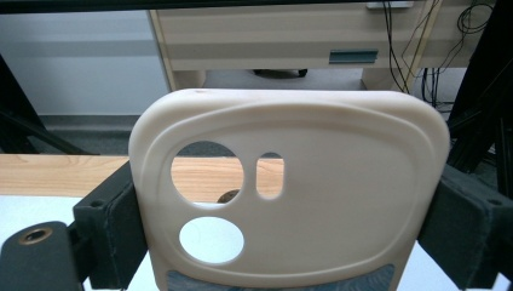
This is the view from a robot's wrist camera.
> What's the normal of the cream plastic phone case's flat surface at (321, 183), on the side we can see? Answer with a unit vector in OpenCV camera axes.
x=0.01, y=0.37, z=-0.93
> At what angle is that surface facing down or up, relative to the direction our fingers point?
down by 4 degrees
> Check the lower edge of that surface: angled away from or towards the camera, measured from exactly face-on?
away from the camera
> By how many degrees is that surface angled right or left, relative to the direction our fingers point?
0 degrees
